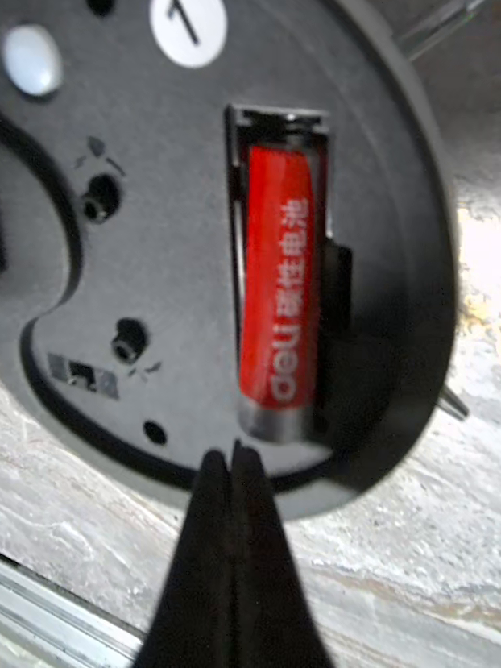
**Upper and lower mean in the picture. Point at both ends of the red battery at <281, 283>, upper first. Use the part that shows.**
<281, 137> and <279, 442>

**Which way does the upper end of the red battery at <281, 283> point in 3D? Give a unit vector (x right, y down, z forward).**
[0.00, -0.87, -0.49]

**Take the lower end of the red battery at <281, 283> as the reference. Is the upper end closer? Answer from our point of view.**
yep

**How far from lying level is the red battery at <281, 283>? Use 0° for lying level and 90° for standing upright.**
8°

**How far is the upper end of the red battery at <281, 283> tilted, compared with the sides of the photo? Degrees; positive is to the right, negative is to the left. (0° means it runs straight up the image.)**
0

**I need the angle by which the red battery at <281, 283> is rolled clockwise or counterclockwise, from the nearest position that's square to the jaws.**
CCW by 1°

